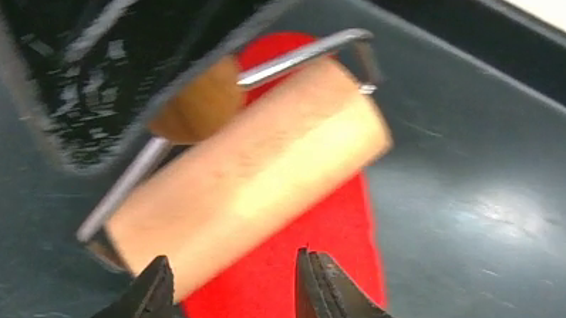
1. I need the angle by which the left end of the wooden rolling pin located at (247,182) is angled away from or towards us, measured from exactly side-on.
Towards us by 11°.
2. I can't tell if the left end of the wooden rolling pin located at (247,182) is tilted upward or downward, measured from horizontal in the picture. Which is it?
Downward.
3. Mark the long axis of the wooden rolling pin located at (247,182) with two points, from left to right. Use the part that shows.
(129,271) and (366,92)
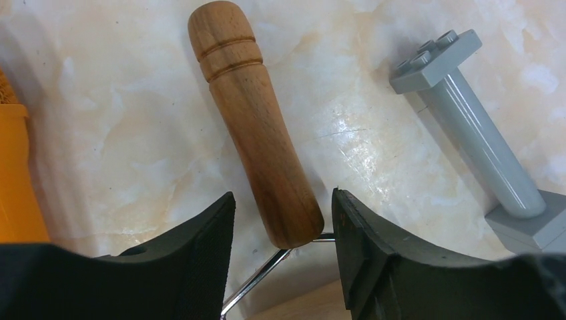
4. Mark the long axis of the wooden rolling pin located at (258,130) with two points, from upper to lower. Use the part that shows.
(210,2) and (302,245)
